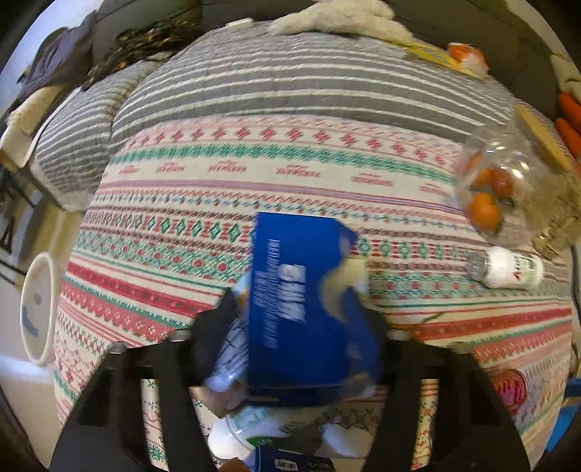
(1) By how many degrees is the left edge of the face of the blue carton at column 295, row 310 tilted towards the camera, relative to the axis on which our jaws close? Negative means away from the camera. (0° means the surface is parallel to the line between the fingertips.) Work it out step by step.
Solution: Normal (right, down, forward): x=0.06, y=-0.45, z=-0.89
Line between the fingertips: x=1.00, y=0.01, z=0.01
Result: 3
